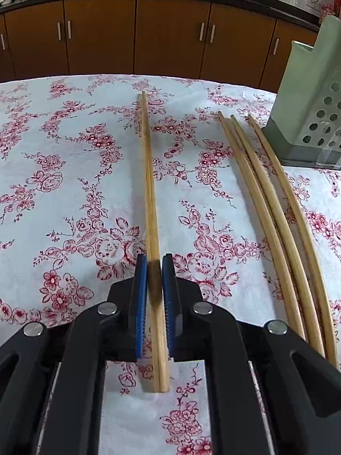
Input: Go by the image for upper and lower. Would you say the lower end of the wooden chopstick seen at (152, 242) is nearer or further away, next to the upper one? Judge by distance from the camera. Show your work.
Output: Ends: lower (162, 392); upper (143, 91)
Axis, upper to lower (right, down, forward): x=0.10, y=0.84, z=-0.53
Result: Nearer
